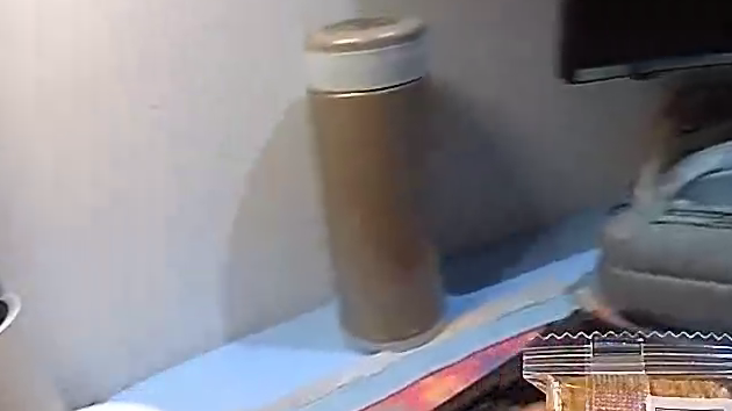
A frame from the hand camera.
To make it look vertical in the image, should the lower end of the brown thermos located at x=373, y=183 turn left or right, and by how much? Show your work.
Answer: Ends: lower x=394, y=349; upper x=361, y=17
Result: turn it 6 deg left
